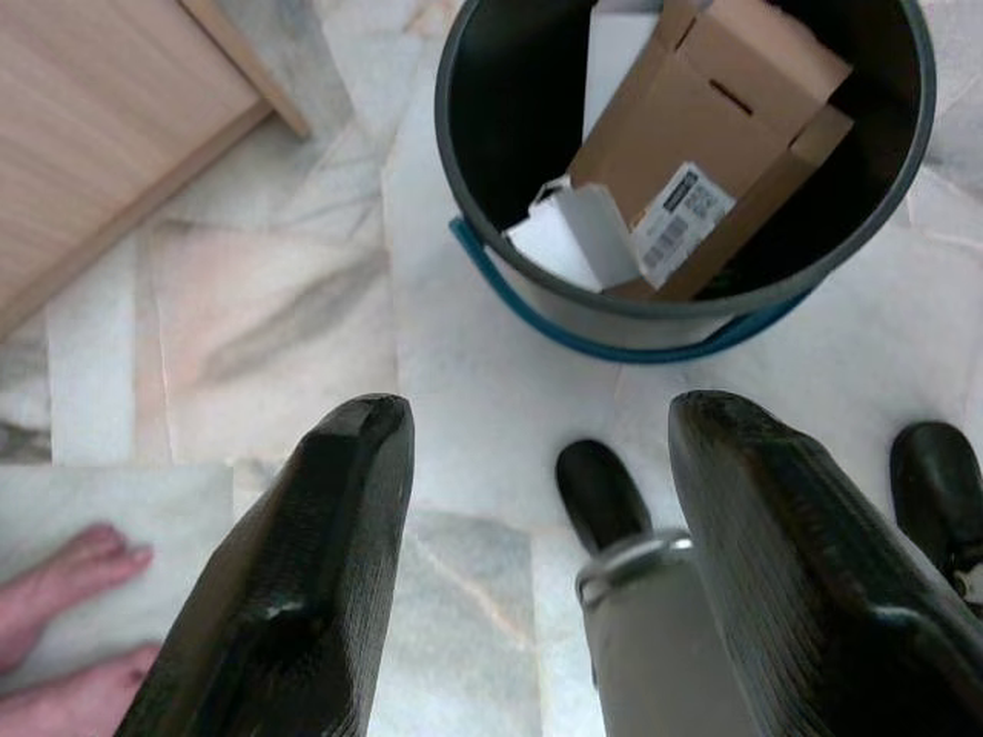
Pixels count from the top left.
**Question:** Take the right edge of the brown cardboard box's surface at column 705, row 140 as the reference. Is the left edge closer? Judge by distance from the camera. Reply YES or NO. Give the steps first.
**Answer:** Normal (right, down, forward): (-0.57, 0.42, -0.71)
Result: NO

